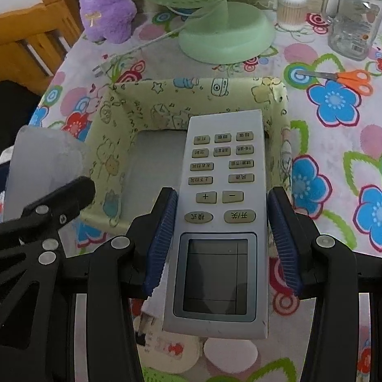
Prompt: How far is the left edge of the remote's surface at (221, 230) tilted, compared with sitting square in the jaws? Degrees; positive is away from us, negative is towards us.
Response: 13

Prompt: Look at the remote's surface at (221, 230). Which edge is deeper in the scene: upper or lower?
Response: upper

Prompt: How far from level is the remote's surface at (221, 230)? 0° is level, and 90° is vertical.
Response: 8°

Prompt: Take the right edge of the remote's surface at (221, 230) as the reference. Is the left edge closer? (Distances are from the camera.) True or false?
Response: false

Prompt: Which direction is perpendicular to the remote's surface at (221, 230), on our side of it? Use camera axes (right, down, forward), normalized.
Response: [-0.33, -0.34, -0.88]

